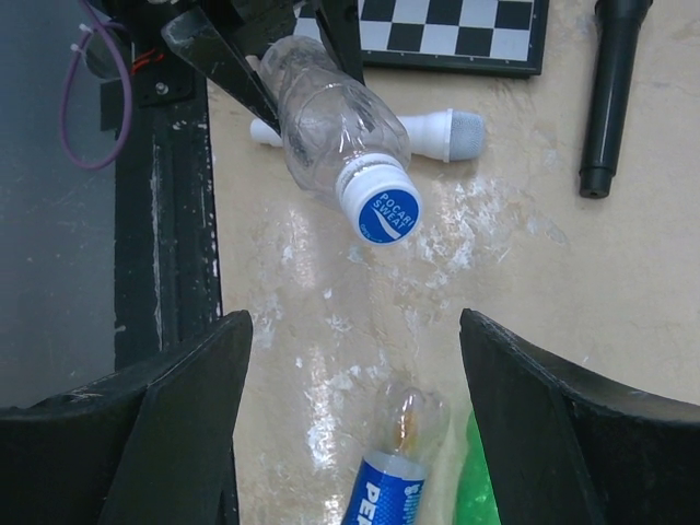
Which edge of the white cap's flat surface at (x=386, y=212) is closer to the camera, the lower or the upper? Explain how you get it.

Normal (right, down, forward): x=0.27, y=0.51, z=-0.82
Result: Upper

